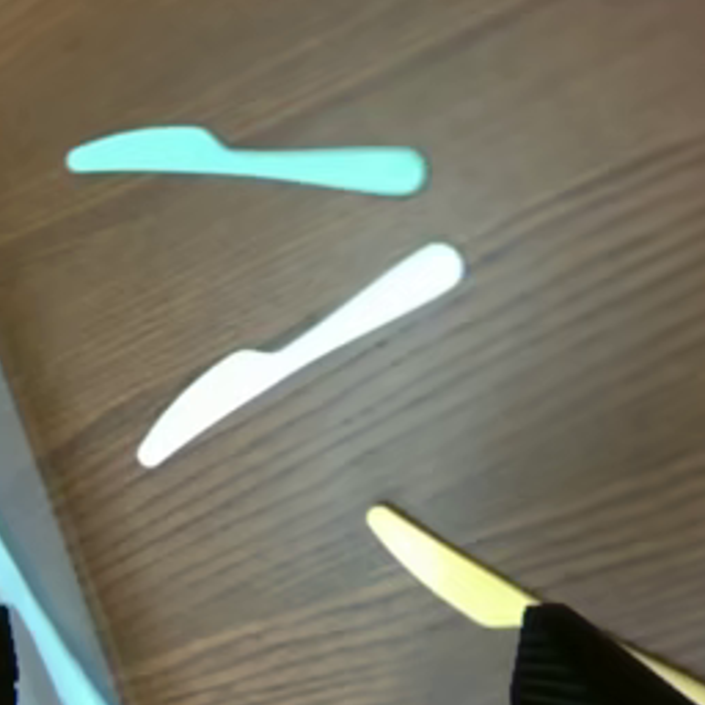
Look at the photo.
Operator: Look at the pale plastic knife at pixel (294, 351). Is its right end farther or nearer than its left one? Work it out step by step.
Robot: Ends: right (460, 256); left (129, 445)
Axis, left to right (right, down, forward): x=0.86, y=-0.49, z=-0.15
Result: Nearer
